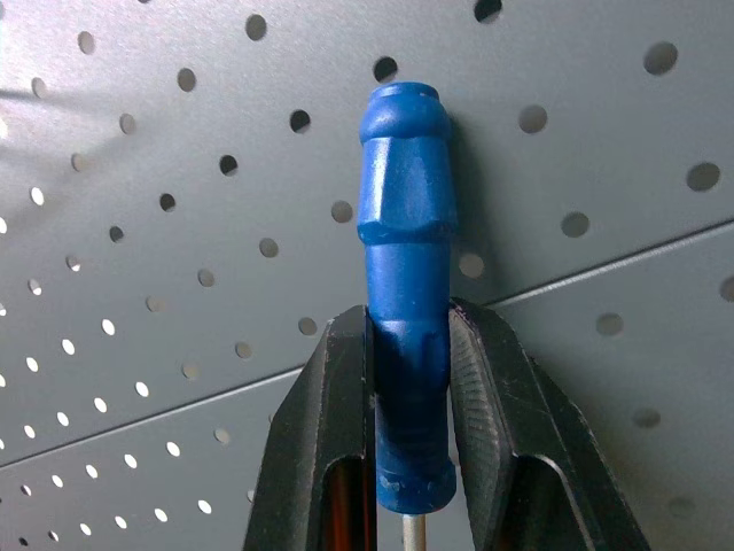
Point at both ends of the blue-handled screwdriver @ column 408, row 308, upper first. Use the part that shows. column 400, row 83 and column 415, row 548
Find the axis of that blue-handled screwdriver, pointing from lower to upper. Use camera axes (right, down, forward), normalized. (-0.04, -1.00, -0.04)
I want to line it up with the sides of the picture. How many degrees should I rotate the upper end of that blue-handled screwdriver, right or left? turn it 2° right
